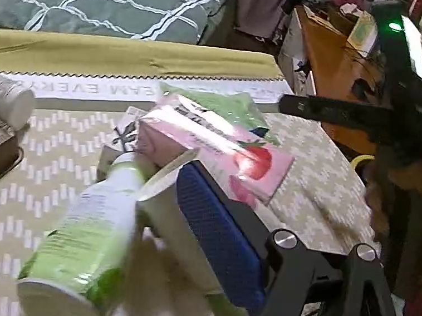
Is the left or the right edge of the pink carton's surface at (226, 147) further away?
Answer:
the right edge
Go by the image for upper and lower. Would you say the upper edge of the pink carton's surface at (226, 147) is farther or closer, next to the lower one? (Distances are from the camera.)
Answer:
farther
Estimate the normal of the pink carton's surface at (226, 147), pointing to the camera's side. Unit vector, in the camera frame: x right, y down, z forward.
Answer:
[0.17, -0.68, -0.71]
